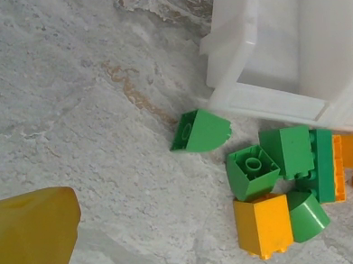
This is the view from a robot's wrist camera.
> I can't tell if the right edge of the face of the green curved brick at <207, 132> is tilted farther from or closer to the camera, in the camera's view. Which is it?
farther
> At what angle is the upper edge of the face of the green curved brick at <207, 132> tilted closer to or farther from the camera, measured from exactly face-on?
3 deg farther
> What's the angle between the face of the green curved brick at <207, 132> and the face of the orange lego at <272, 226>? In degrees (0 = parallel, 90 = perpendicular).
3 deg
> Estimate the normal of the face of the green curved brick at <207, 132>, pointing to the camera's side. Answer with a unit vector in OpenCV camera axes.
[0.36, -0.05, -0.93]
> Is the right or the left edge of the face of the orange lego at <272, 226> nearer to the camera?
left
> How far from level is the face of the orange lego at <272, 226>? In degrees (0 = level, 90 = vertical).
4 deg
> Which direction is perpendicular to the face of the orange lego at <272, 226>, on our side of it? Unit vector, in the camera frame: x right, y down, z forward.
[0.30, -0.05, -0.95]
